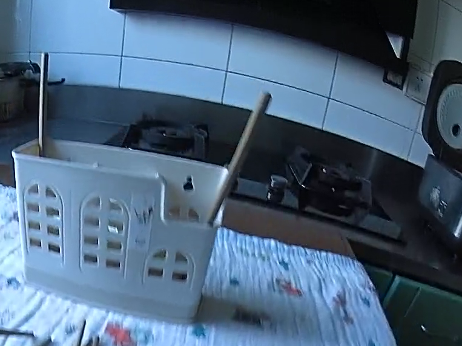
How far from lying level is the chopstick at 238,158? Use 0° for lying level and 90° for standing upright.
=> 63 degrees.
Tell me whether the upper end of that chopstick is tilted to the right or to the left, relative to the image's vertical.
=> Right.
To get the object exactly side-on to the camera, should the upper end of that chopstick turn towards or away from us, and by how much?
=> Turn it away from us by 40 degrees.
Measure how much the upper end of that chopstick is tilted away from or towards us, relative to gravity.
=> Towards by 26 degrees.
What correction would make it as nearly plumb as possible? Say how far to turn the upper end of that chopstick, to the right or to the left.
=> Turn it left by 10 degrees.
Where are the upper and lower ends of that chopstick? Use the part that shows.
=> 265,91 and 209,224
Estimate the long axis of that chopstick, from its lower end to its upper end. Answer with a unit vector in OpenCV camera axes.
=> x=0.30, y=-0.69, z=-0.66
